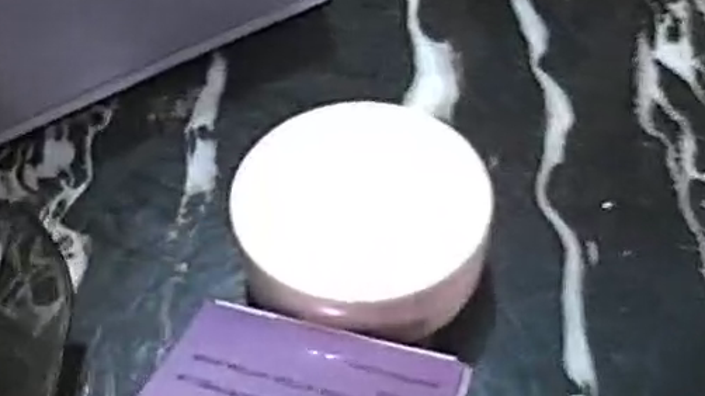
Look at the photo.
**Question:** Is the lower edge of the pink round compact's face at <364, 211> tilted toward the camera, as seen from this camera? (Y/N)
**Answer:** Y

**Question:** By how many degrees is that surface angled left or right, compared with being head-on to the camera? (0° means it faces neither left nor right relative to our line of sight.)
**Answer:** 2° left.

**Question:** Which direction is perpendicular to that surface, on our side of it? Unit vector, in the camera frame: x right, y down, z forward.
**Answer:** x=-0.04, y=-0.63, z=-0.78

